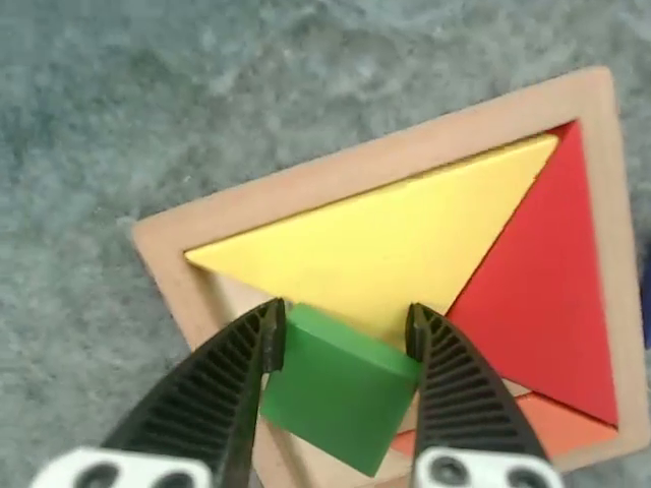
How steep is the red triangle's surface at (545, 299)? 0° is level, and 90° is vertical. 2 deg.
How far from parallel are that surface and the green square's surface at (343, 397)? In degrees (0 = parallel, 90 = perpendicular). 16 deg.
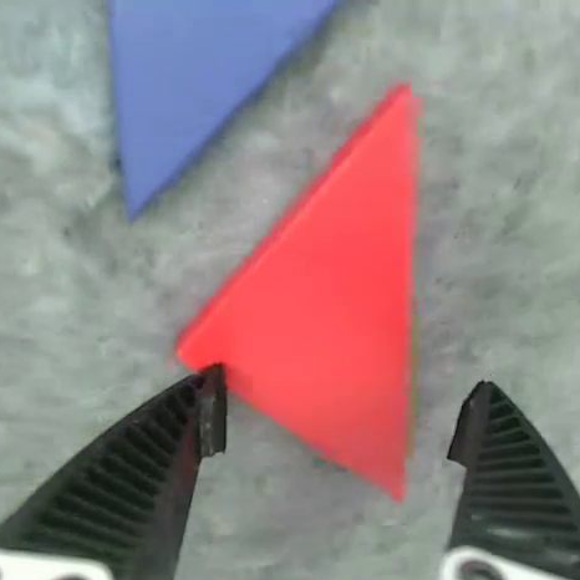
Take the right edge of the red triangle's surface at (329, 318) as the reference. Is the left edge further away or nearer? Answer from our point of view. Nearer.
